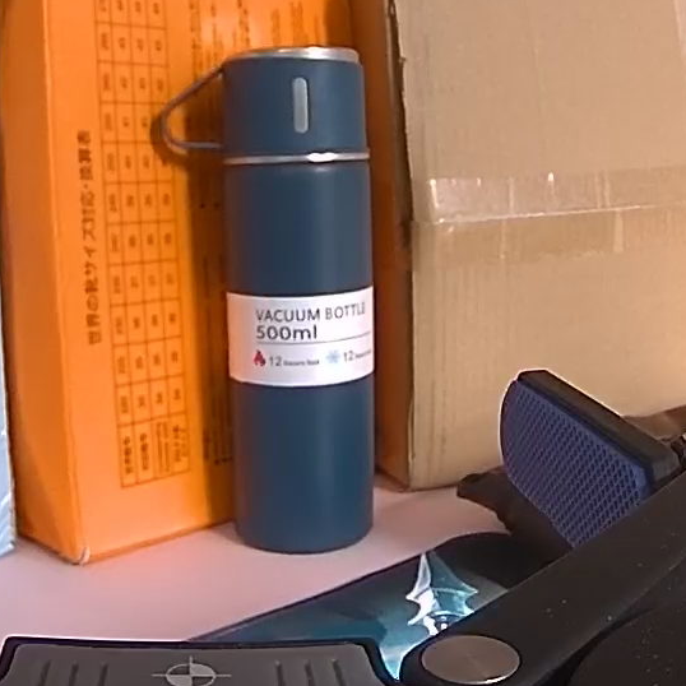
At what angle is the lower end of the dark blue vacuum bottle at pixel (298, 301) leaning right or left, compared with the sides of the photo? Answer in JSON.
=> {"direction": "none", "degrees": 0}
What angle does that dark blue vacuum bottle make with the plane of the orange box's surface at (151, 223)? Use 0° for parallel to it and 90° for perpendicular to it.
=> 3°
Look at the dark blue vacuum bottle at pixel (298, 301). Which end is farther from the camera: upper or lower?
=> lower
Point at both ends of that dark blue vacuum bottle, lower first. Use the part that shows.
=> (297, 552) and (294, 48)
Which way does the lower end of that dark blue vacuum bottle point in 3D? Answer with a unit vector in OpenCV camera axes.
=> [0.00, 0.98, 0.18]
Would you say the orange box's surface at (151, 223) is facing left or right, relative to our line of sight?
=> right
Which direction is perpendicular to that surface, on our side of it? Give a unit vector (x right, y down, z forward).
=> [0.73, 0.07, -0.68]
